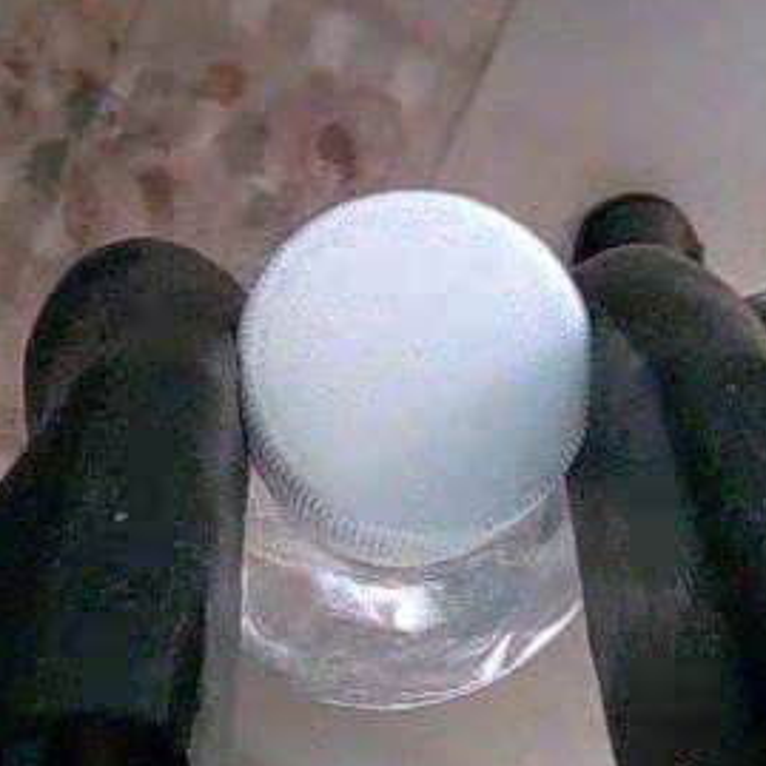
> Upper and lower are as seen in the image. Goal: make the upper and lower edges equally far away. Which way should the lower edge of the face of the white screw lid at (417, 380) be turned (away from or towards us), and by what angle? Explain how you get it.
Normal (right, down, forward): (0.10, -0.08, -0.99)
Result: Turn it away from us by 5°
